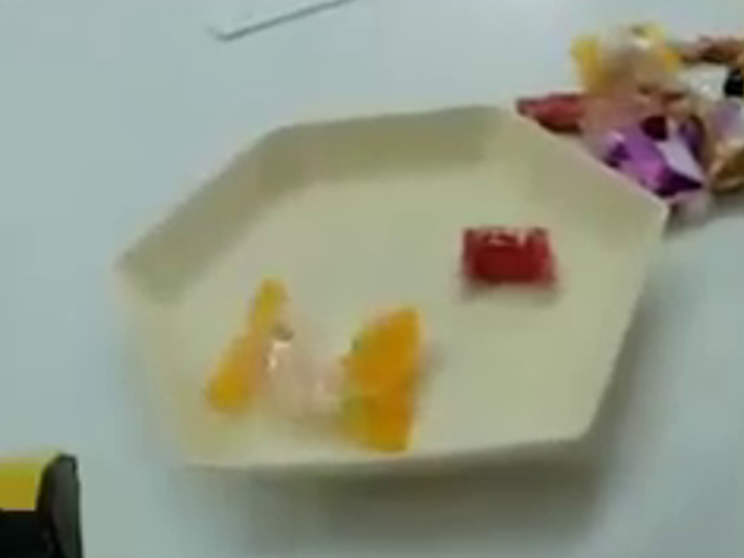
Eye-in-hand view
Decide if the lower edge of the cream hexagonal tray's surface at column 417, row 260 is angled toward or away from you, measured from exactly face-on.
toward me
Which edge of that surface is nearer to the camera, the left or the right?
the right edge
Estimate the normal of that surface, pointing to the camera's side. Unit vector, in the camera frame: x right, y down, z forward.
[-0.14, -0.73, -0.67]
